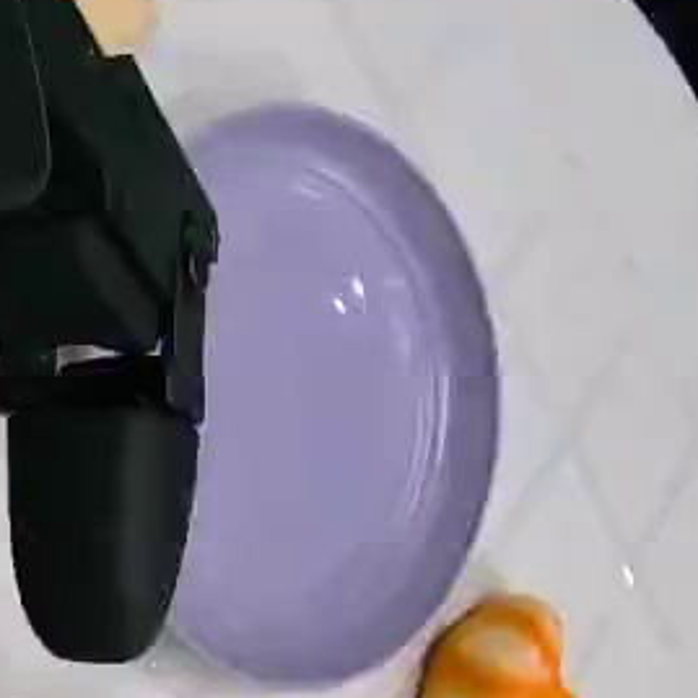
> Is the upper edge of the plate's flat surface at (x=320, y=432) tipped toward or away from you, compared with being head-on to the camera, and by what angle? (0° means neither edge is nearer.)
Away from me by 1 degree.
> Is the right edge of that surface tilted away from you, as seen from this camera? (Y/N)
Y
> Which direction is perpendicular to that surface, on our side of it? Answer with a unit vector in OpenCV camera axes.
(0.72, -0.07, -0.69)
